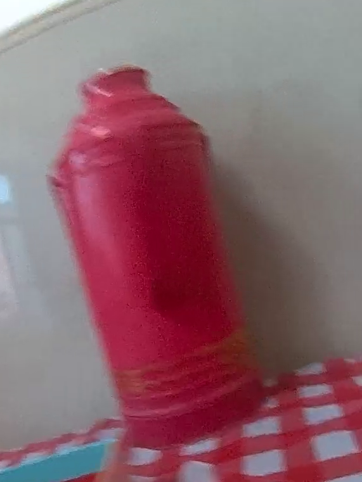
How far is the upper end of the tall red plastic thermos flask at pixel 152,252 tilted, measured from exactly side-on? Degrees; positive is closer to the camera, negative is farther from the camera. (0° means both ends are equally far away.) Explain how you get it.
Ends: upper 118,68; lower 201,436
Axis, lower to upper (right, down, forward): (-0.23, -0.97, 0.02)
Result: -1
